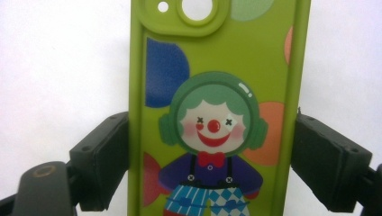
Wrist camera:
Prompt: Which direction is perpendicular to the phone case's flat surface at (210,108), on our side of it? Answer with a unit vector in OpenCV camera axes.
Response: [0.00, 0.16, -0.99]

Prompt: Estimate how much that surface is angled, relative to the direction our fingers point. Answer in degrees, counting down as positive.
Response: -9

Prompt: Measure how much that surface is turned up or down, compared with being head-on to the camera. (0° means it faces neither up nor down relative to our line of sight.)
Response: Down by 10 degrees

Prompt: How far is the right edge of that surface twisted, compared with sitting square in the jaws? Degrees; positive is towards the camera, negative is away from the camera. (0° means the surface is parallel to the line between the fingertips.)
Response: 0

